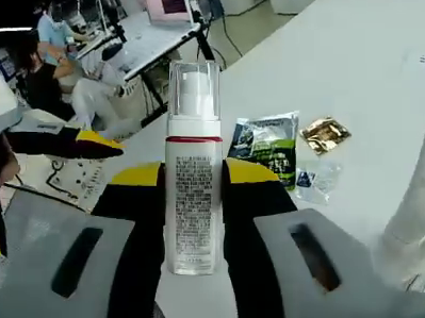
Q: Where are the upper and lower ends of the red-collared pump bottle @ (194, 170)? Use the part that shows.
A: (193, 62) and (194, 274)
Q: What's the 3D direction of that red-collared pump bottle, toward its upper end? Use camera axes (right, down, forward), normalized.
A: x=-0.02, y=-1.00, z=-0.09
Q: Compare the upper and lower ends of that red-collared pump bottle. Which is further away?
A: Lower
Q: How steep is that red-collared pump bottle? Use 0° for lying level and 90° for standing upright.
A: 42 deg
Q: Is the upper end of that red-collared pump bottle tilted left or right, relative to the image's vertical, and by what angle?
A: 0 deg
